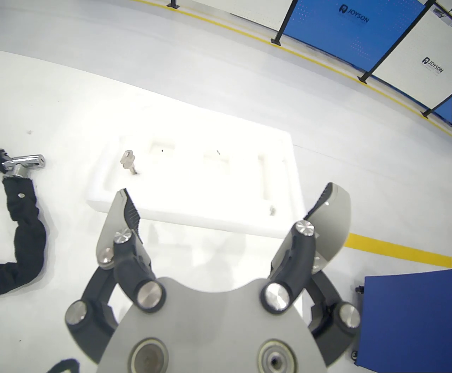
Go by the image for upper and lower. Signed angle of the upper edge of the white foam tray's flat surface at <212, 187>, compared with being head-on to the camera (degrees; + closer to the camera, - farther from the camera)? -29
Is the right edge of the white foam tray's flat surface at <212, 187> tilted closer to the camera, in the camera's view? No
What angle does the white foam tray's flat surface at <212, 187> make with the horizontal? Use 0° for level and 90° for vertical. 3 deg
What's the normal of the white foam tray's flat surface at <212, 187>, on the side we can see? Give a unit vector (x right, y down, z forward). [0.22, -0.48, -0.85]
